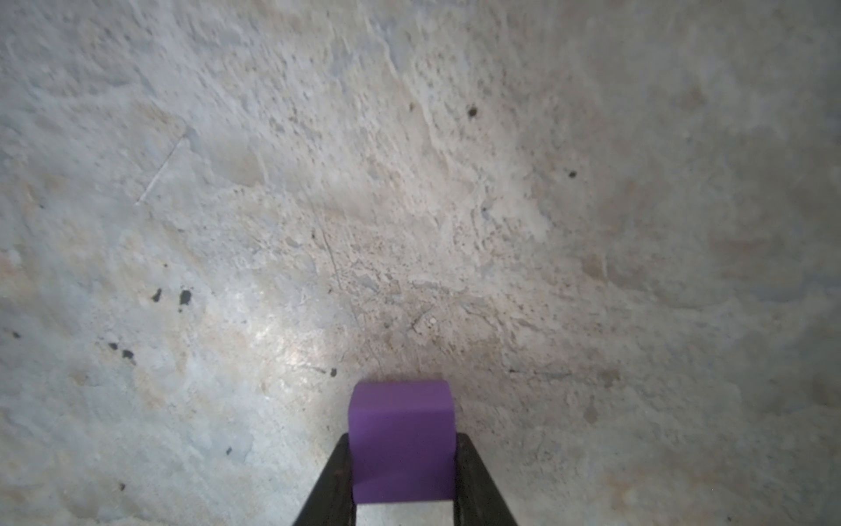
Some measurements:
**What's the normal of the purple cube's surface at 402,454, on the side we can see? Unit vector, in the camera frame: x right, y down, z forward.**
(0.06, 0.04, -1.00)

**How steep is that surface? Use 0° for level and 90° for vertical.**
4°

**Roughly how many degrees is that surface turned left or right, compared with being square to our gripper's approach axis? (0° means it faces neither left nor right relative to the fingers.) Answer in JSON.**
{"direction": "none", "degrees": 0}

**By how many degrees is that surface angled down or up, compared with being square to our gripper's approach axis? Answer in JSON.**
{"direction": "up", "degrees": 21}

